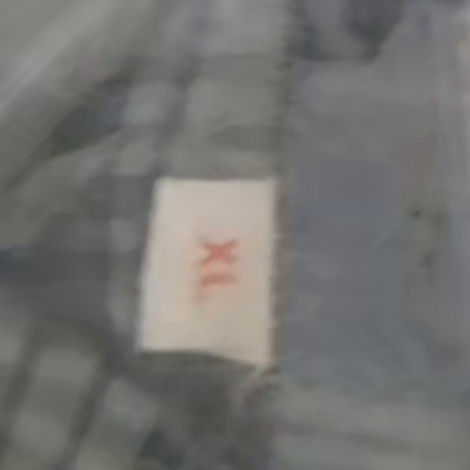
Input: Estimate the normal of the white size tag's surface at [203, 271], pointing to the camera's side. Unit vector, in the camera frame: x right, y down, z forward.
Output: (-0.41, 0.19, -0.89)
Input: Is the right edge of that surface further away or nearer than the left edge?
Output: nearer
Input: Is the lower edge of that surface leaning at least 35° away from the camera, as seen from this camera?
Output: no
